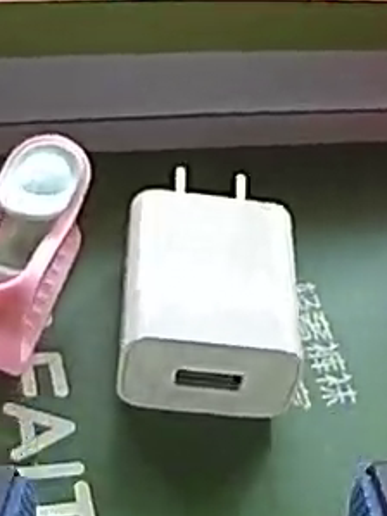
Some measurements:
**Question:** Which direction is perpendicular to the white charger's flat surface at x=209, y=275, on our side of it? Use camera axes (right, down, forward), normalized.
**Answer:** x=0.18, y=-0.68, z=-0.71

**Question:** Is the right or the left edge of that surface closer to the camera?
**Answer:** Left

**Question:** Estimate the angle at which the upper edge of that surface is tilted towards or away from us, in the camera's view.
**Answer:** Away by 43°

